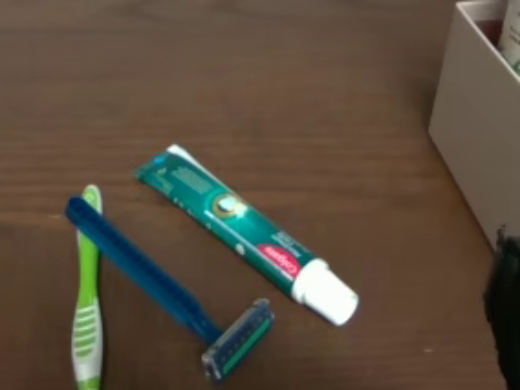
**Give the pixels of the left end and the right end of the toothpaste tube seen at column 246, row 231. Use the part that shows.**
column 150, row 155 and column 352, row 313

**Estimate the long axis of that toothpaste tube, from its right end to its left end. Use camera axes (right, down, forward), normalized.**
(-0.71, -0.49, 0.51)

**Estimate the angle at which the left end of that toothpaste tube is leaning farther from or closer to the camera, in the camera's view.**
Farther from the camera by 31 deg.

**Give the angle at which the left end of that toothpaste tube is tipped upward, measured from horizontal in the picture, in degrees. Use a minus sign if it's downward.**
38

